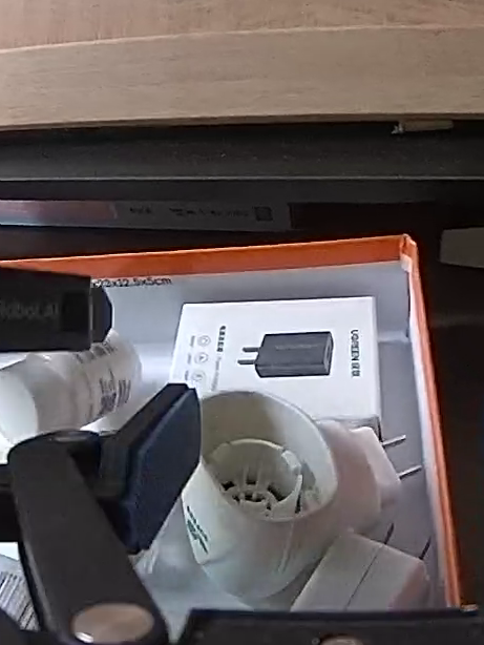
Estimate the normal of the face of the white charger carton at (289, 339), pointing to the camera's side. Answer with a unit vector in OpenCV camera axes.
x=-0.14, y=-0.67, z=-0.73
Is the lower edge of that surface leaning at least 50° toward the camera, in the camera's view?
no
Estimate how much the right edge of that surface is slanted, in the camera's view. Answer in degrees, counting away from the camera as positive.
-8
